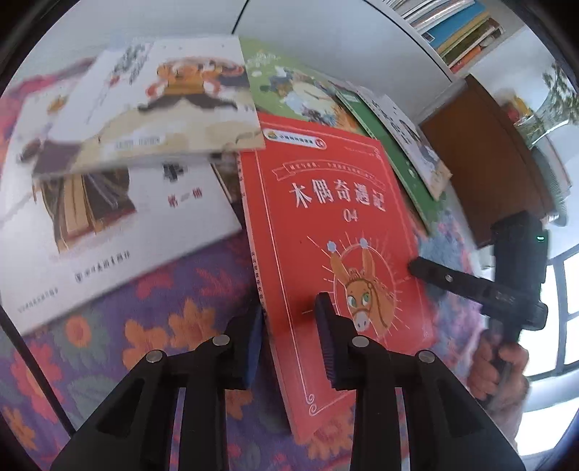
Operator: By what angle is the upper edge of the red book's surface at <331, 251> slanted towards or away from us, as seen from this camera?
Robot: 18 deg away
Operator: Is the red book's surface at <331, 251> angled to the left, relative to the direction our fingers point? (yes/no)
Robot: No
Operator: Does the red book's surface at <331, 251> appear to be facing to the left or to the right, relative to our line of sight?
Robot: Right
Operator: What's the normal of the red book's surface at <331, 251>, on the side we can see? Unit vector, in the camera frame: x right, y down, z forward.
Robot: (0.47, -0.30, -0.83)
